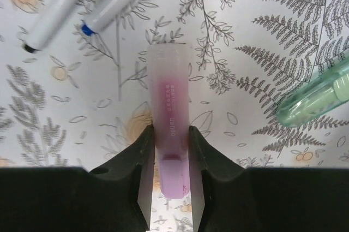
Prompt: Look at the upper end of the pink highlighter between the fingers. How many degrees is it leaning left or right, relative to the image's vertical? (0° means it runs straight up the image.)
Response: Left by 2°

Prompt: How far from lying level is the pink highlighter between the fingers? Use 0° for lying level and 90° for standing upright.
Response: 3°

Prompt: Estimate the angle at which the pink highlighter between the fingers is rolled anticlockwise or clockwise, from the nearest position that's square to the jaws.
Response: Anticlockwise by 2°

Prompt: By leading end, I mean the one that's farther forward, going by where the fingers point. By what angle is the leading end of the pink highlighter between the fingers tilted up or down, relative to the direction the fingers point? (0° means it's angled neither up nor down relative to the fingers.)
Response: Up by 64°

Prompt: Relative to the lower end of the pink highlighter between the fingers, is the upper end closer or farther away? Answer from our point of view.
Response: Closer

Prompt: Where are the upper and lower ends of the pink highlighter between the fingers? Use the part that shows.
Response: (167, 43) and (174, 198)

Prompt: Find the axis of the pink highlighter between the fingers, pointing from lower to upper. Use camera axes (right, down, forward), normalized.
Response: x=-0.03, y=-0.89, z=-0.46

